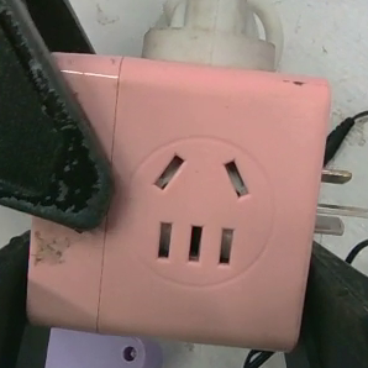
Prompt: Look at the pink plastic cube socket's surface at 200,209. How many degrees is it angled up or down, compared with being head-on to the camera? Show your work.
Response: Normal (right, down, forward): [-0.01, 0.02, -1.00]
Result: 4 degrees down

